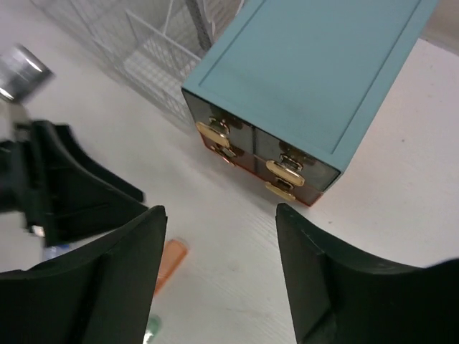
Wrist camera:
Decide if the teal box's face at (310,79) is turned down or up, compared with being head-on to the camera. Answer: Up
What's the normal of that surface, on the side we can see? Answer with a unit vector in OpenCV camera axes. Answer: [-0.09, -0.33, -0.94]
